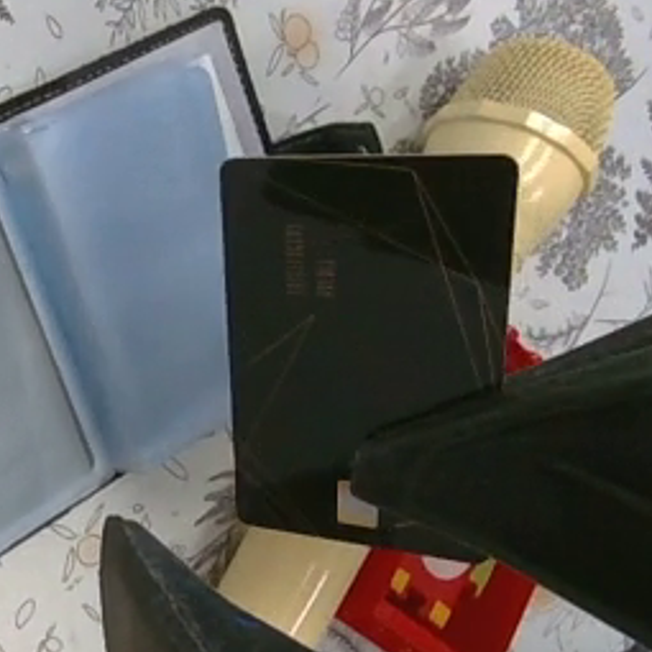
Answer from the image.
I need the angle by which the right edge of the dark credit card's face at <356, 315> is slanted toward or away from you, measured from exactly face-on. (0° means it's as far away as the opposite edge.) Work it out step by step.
Normal (right, down, forward): (-0.28, 0.35, -0.89)
Result: 16 deg toward
